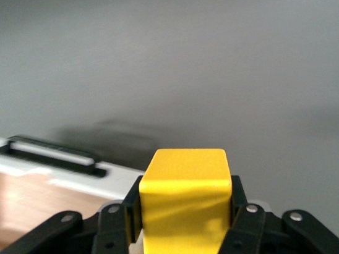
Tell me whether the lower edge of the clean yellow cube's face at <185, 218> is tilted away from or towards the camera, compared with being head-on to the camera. Away.
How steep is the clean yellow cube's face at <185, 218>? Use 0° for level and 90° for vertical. 8°.
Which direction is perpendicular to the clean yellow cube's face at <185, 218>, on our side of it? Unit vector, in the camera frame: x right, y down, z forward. [-0.10, 0.27, -0.96]
